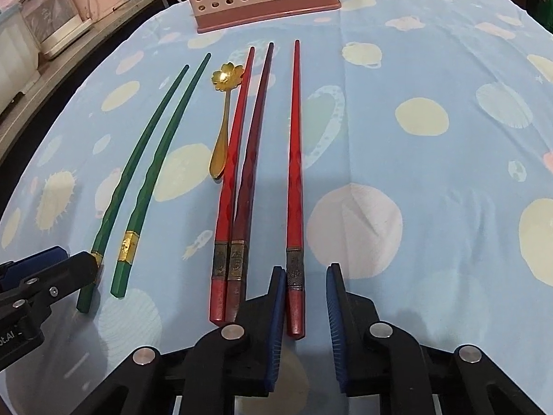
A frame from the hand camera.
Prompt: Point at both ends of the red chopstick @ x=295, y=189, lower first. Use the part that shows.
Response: x=295, y=339 and x=297, y=40

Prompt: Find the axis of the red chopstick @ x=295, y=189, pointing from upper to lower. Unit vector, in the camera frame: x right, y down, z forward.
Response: [-0.04, 0.85, -0.53]

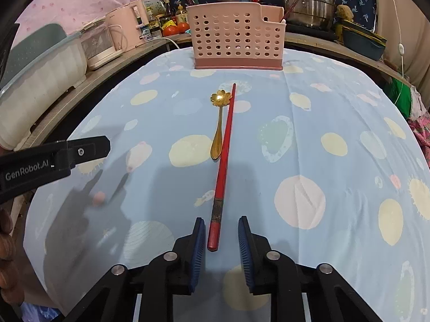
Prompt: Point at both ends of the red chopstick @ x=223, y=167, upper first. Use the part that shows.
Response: x=234, y=83 and x=211, y=251

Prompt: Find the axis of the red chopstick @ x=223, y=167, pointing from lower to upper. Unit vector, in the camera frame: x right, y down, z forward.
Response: [0.13, -0.76, 0.64]

